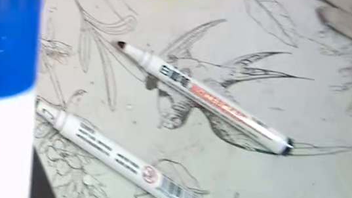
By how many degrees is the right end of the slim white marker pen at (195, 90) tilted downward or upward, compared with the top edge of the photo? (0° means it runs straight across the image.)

downward by 32°

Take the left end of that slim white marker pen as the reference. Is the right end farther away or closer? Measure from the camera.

farther away

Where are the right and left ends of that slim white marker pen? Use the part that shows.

(291, 150) and (117, 41)

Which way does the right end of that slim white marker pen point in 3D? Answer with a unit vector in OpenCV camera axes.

x=0.85, y=0.47, z=0.24

